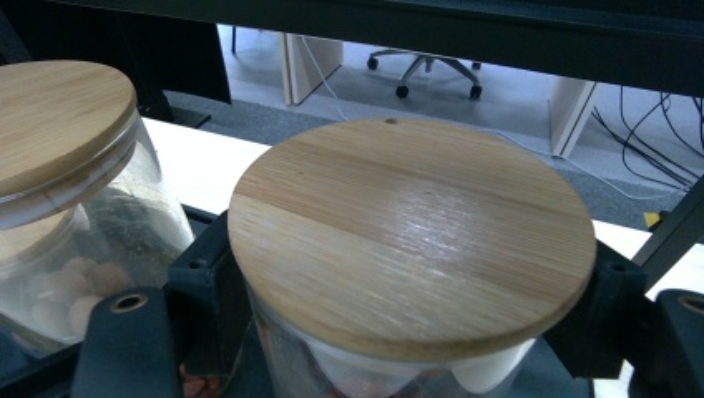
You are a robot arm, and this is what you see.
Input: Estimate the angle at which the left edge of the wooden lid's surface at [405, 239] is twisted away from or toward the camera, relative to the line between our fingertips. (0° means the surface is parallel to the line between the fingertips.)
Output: 0 degrees
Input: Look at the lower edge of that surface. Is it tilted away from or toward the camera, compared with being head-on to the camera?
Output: Toward the camera
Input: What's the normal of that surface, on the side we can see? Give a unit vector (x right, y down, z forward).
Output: [0.01, -0.75, -0.66]
